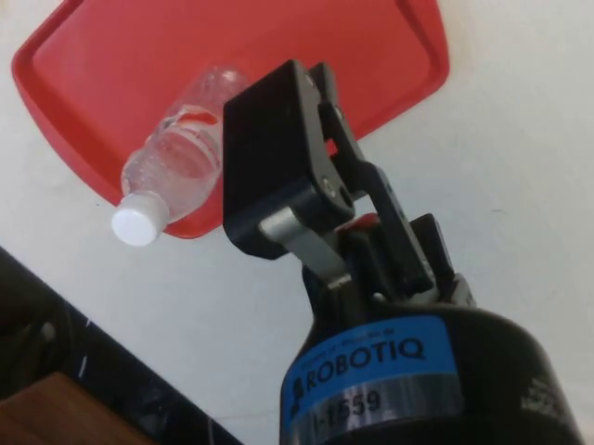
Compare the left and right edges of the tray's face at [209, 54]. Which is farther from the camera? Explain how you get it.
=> Normal (right, down, forward): x=-0.15, y=0.56, z=-0.81
Result: left
